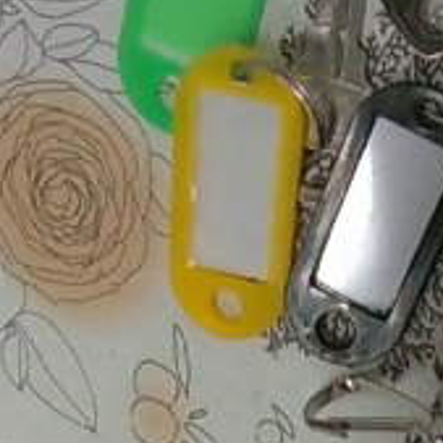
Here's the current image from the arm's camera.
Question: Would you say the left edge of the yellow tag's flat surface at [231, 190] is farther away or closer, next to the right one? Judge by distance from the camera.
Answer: farther away

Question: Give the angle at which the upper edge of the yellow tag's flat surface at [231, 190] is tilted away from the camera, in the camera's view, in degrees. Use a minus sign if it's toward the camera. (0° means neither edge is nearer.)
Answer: -14

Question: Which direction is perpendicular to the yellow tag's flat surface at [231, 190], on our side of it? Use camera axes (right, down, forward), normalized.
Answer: (-0.41, 0.24, -0.88)

